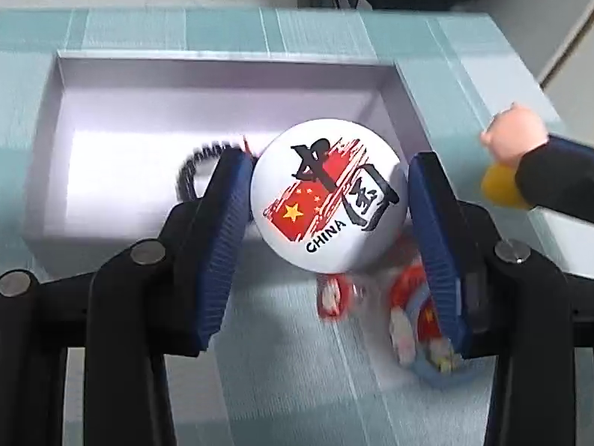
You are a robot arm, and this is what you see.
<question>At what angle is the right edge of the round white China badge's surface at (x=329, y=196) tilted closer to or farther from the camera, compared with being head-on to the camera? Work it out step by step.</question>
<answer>Normal (right, down, forward): x=-0.07, y=-0.11, z=-0.99
Result: 0 degrees</answer>
